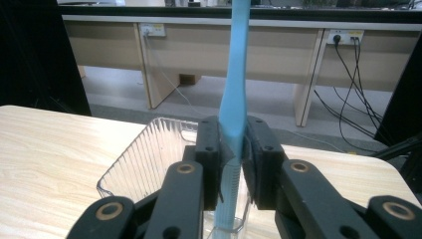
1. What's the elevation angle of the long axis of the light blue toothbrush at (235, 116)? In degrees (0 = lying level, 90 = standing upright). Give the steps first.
Ends: upper (241, 0); lower (228, 229)
Axis, lower to upper (right, down, forward): (0.04, -0.99, -0.15)
Up: (-0.01, -0.85, -0.53)
Result: 66°.
